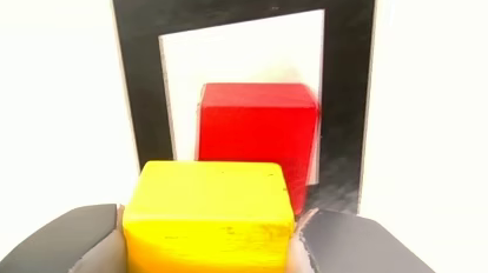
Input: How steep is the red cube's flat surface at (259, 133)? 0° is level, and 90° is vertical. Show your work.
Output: Normal (right, down, forward): [0.06, 0.26, -0.96]
Up: [0.03, 0.29, -0.96]
Result: 2 deg
